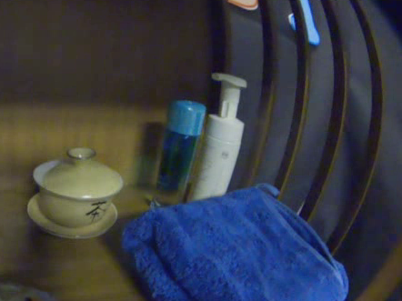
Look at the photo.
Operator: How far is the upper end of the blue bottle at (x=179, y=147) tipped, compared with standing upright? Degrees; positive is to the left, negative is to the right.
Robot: 0
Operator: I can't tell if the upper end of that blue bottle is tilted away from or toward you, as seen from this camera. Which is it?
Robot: toward
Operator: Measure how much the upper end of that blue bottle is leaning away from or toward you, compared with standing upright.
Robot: toward by 2°
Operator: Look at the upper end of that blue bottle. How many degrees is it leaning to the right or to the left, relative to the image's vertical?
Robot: right by 14°
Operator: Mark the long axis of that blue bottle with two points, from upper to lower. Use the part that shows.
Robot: (x=189, y=100) and (x=166, y=194)
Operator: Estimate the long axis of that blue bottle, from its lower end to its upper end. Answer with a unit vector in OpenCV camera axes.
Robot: (0.26, -0.92, -0.30)
